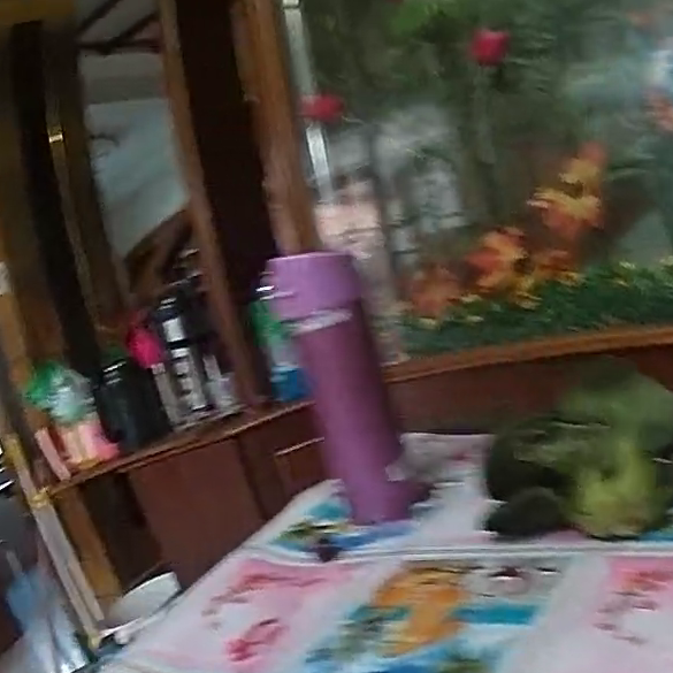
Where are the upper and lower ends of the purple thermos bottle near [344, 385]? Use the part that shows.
[307, 246] and [386, 524]

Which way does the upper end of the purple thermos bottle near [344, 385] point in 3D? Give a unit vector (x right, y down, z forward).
(-0.29, -0.96, -0.05)

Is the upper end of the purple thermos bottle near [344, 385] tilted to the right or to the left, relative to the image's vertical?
left

